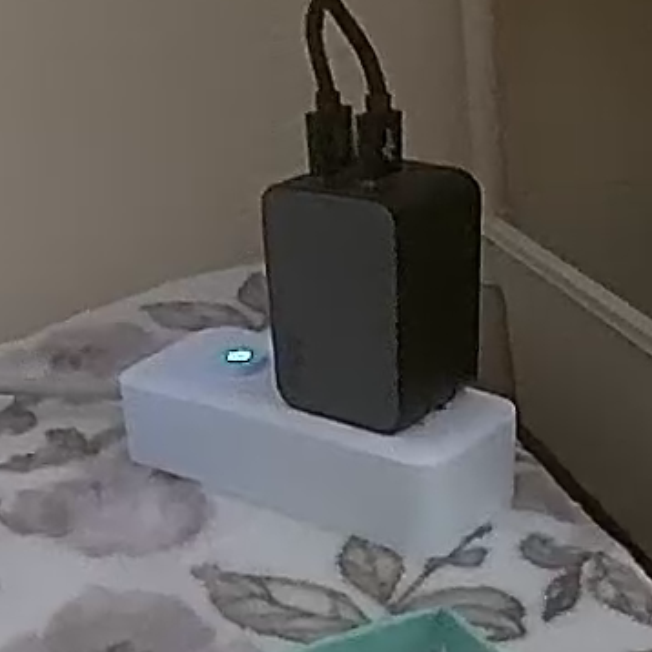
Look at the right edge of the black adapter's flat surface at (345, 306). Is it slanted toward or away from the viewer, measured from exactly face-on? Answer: Toward
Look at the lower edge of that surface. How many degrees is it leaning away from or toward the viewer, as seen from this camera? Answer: 24° away
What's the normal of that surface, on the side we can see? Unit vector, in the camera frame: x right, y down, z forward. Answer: (-0.55, 0.35, -0.76)
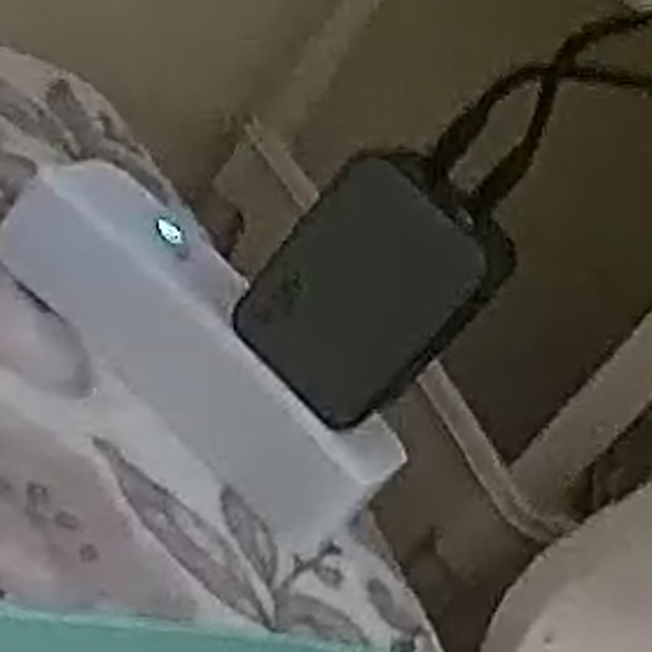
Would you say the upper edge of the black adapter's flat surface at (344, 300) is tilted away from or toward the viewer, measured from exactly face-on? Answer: Toward
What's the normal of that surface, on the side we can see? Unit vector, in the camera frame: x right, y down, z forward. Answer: (-0.28, 0.21, -0.94)
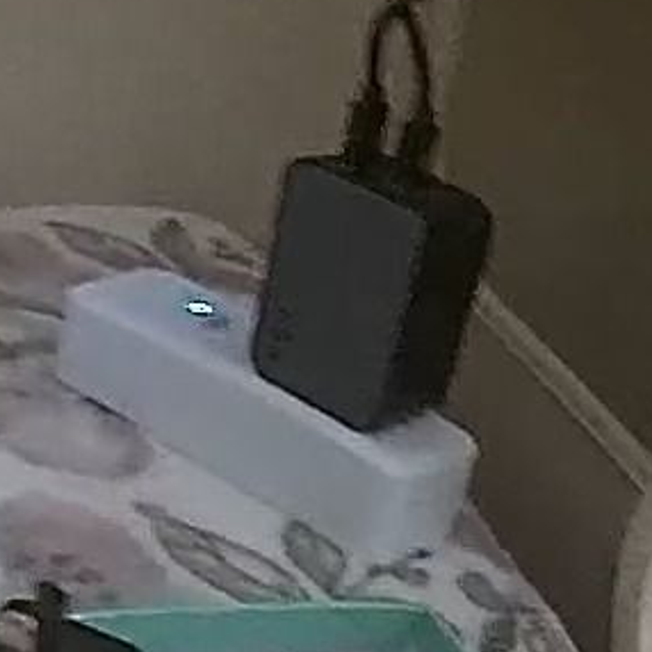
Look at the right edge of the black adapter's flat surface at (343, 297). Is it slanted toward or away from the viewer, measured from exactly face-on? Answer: Toward
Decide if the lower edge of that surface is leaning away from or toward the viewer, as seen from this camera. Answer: Away
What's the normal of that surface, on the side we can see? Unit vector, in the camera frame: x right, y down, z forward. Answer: (-0.49, 0.22, -0.84)
